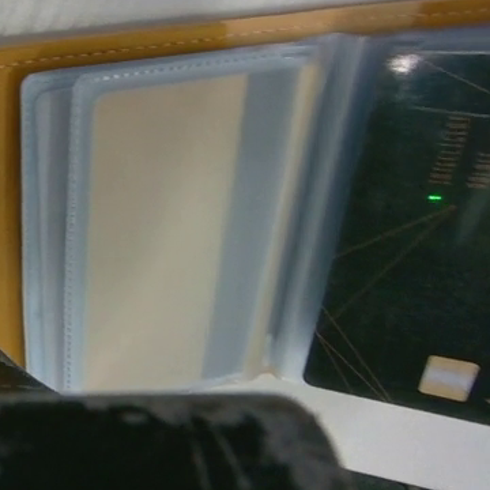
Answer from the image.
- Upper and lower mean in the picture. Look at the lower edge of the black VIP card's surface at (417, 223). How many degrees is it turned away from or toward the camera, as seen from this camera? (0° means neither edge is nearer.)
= 16 degrees away from the camera
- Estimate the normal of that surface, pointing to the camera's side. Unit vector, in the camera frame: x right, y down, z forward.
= x=-0.01, y=0.31, z=-0.95
